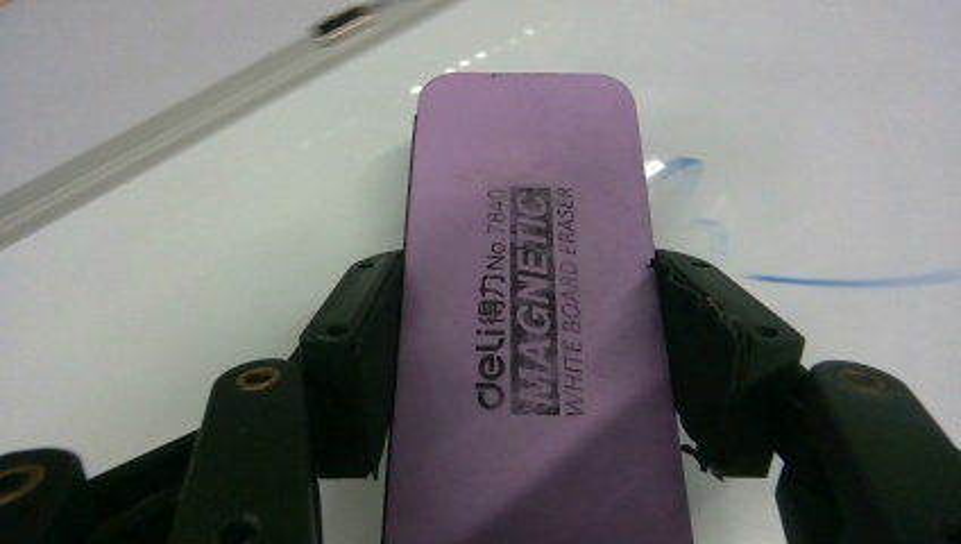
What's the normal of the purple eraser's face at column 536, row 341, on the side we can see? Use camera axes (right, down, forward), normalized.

[0.00, -0.36, -0.93]

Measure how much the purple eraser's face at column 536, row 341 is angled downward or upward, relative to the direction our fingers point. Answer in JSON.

{"direction": "up", "degrees": 39}

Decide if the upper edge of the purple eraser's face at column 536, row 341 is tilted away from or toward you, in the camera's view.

Away.

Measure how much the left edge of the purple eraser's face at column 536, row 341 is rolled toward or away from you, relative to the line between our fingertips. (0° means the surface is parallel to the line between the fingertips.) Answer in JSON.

{"direction": "none", "degrees": 0}

